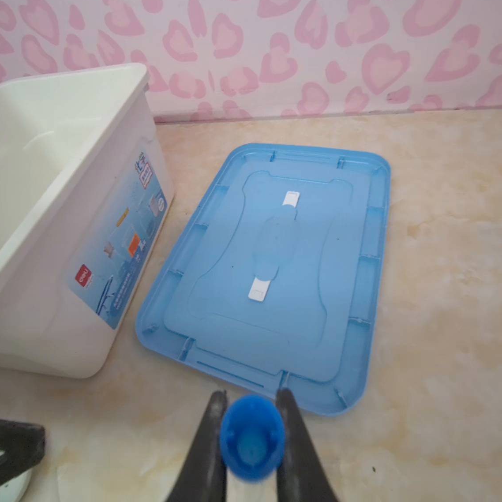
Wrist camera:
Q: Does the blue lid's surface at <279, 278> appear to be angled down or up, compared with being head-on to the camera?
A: Up
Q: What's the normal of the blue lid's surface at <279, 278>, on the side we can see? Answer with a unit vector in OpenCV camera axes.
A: [-0.16, -0.59, -0.79]
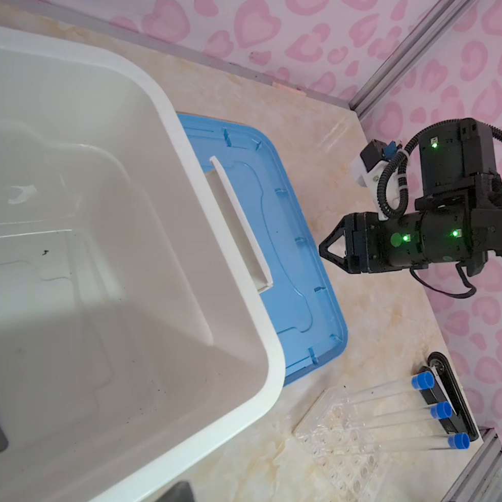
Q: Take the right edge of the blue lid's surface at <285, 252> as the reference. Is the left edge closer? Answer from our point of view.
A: Yes
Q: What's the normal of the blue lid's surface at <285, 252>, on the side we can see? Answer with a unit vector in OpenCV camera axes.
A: [0.45, -0.42, -0.79]
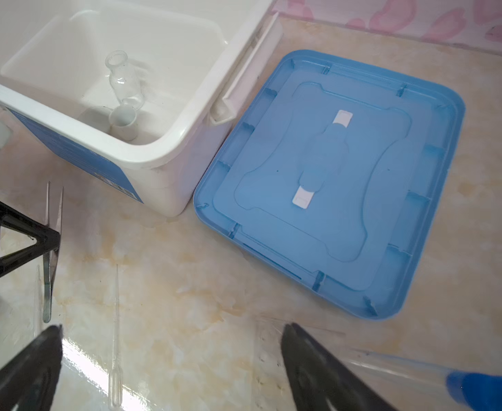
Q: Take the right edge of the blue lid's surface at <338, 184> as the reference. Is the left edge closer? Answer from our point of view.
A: Yes
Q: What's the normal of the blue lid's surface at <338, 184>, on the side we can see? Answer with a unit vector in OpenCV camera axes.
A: [0.16, -0.41, -0.90]
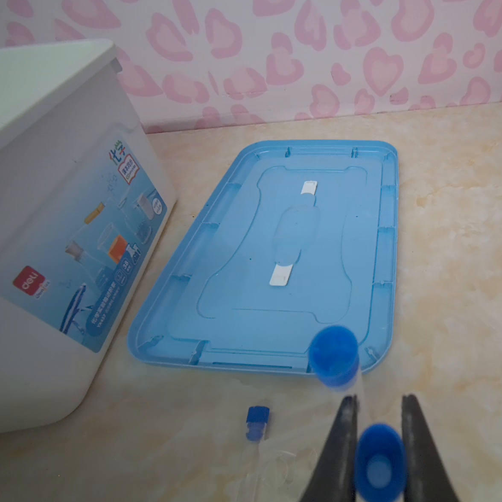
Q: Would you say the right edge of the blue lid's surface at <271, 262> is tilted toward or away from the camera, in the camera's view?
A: Toward the camera
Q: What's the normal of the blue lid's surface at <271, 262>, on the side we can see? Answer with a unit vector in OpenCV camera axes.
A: [-0.34, -0.64, -0.68]
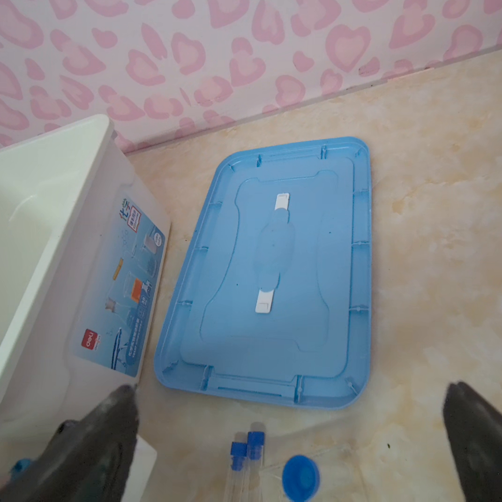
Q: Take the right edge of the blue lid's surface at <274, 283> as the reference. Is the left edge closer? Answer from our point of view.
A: No
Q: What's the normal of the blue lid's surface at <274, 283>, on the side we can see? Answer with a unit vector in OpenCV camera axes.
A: [-0.39, -0.49, -0.78]
